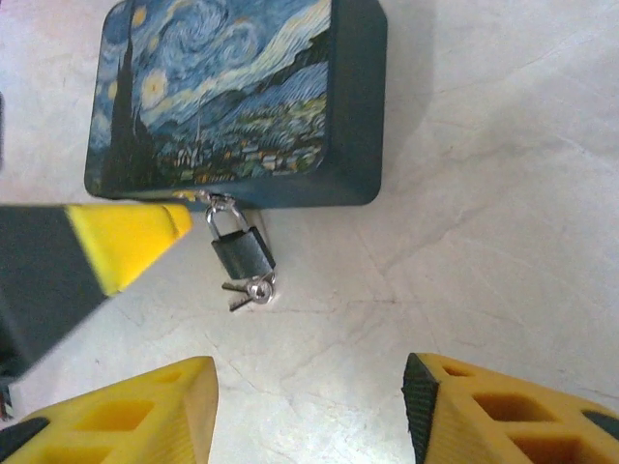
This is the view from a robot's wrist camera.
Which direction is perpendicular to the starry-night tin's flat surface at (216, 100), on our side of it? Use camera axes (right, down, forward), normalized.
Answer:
[-0.48, -0.12, -0.87]
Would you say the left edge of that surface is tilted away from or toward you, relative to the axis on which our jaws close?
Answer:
Away
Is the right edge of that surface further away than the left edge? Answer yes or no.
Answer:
No
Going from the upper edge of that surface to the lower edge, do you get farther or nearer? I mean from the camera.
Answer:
Nearer
